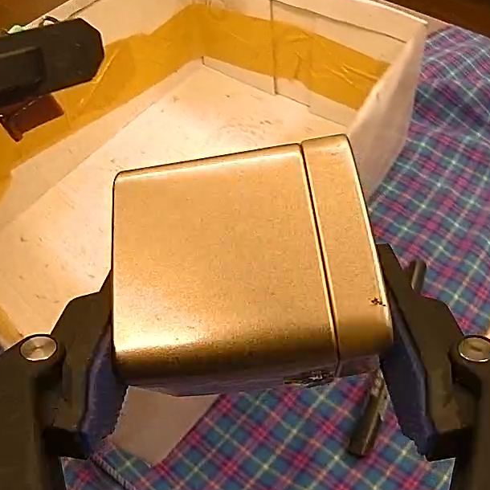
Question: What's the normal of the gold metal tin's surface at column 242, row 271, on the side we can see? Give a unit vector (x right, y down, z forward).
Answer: [-0.19, -0.34, -0.92]

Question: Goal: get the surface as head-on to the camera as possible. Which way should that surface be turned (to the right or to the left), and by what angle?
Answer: Turn it right by 12°.

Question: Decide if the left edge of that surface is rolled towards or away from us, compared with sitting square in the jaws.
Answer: Away.

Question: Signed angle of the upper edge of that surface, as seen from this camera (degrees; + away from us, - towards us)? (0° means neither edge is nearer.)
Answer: 17

